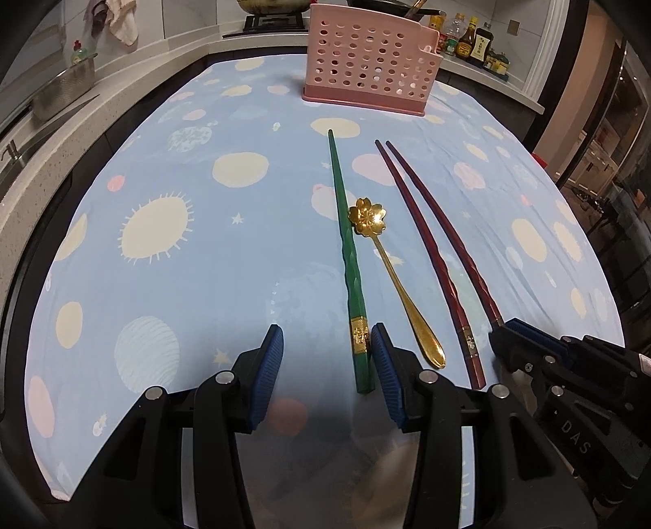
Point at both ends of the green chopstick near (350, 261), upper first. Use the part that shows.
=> (329, 129) and (365, 393)
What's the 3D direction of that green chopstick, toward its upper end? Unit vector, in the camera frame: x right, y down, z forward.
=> (-0.06, -0.85, 0.53)
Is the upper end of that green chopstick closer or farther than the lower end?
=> Farther.
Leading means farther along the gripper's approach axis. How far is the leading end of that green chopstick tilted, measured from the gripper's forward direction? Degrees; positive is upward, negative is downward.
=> 42
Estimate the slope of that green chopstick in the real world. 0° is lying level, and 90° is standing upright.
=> 1°.
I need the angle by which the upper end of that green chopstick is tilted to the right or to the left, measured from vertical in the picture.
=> Left by 8°.
